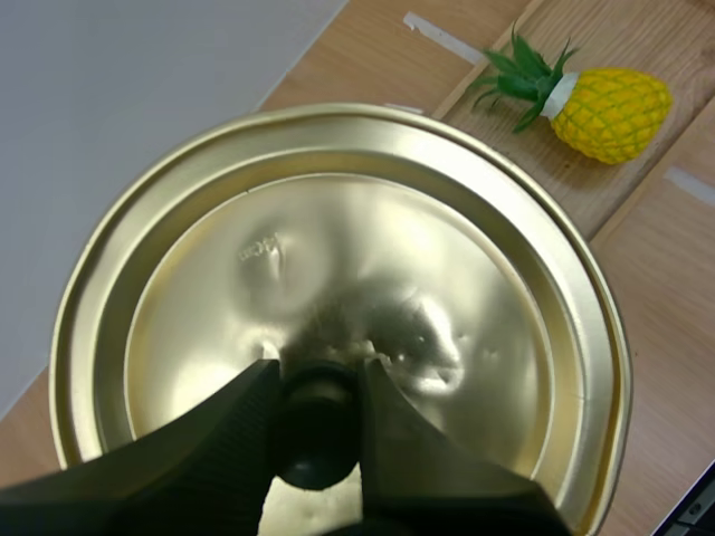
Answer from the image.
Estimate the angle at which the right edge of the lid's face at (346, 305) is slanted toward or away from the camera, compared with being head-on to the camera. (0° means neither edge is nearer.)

6° toward

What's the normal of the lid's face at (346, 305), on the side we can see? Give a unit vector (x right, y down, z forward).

[-0.08, 0.05, -1.00]

